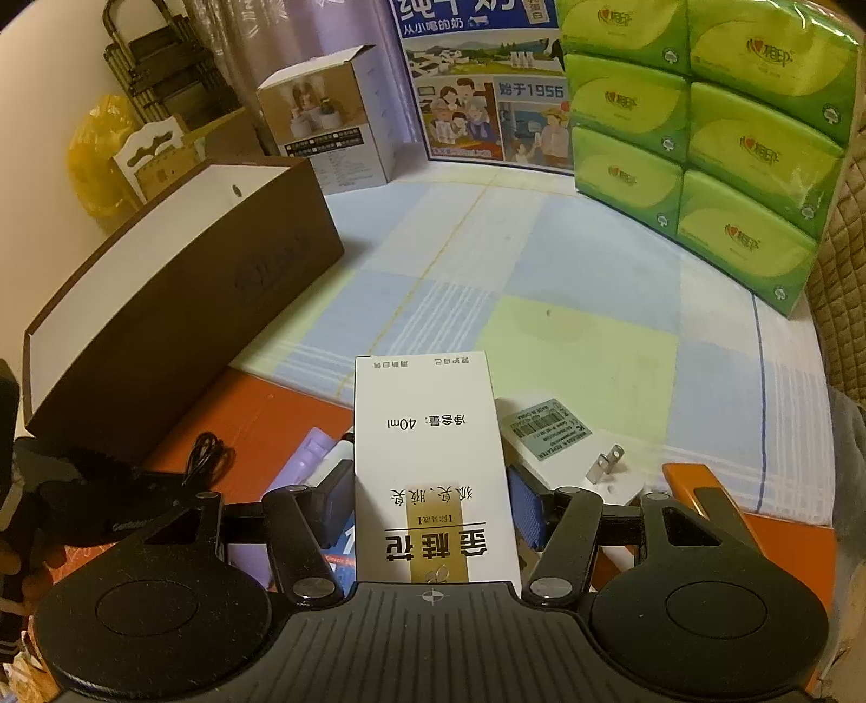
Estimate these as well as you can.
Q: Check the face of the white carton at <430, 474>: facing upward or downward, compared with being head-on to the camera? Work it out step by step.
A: Normal (right, down, forward): [0.03, -0.59, -0.81]
Result: up
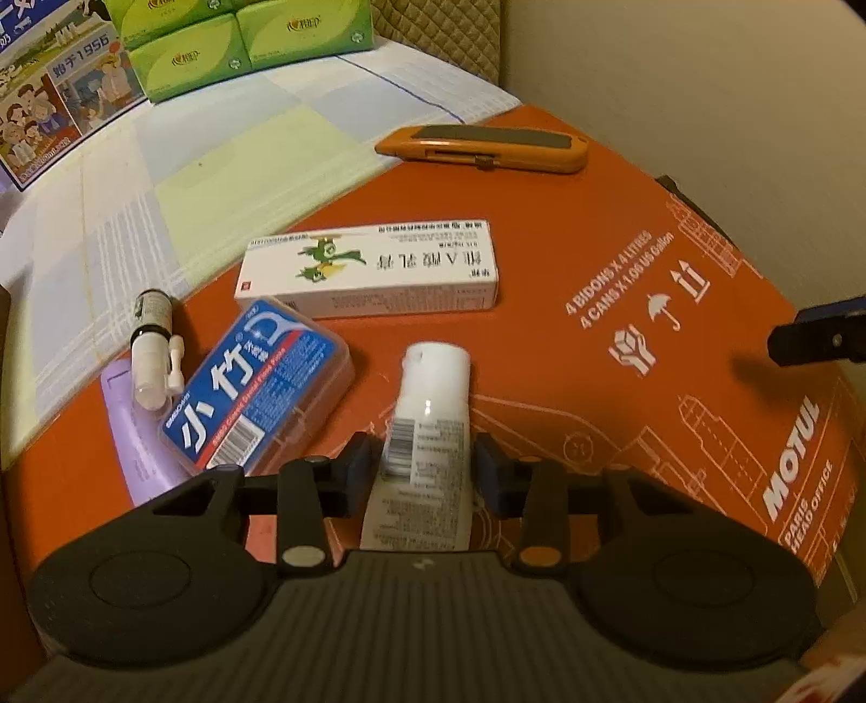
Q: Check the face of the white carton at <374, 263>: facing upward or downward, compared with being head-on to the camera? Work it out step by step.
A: Normal (right, down, forward): [-0.01, -0.44, -0.90]
Result: up
